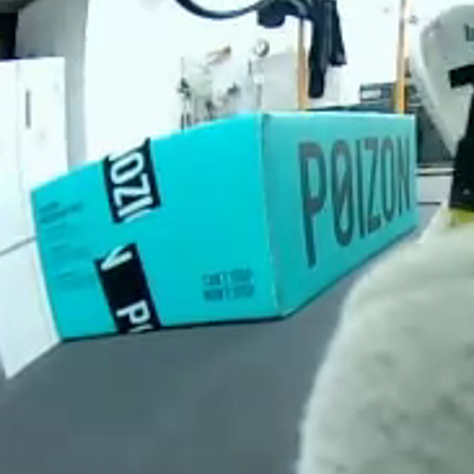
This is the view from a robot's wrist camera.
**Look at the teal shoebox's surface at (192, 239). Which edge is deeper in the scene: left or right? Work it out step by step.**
Normal (right, down, forward): [-0.51, 0.21, -0.84]
Result: left

